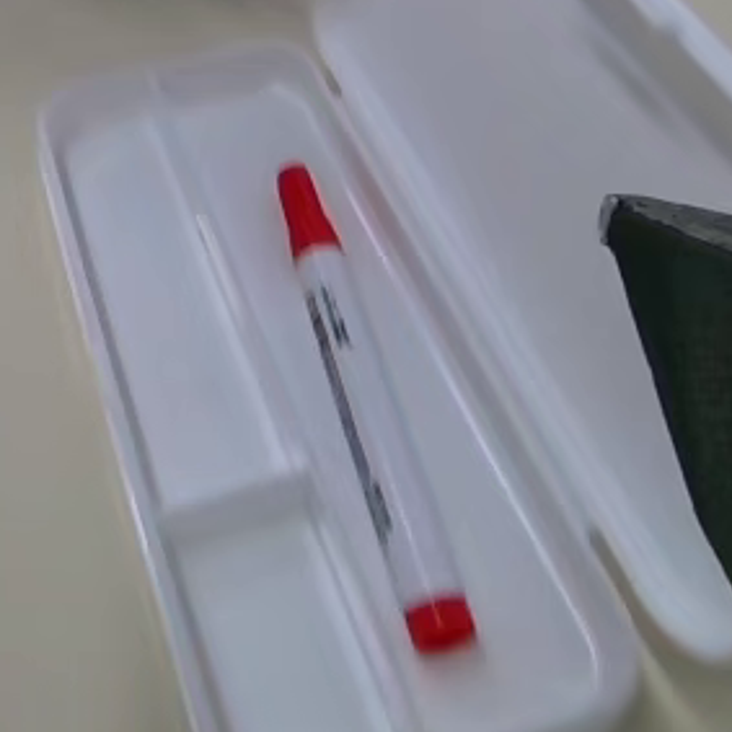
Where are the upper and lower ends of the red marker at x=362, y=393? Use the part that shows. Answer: x=288, y=165 and x=445, y=651
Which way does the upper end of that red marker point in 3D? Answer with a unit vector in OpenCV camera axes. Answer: [-0.28, -0.87, 0.41]
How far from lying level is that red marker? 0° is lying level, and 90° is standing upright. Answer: 3 deg.
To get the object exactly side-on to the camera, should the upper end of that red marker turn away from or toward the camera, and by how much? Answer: Turn it toward the camera by 24 deg.
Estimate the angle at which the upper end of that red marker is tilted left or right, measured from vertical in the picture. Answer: Left by 18 deg.
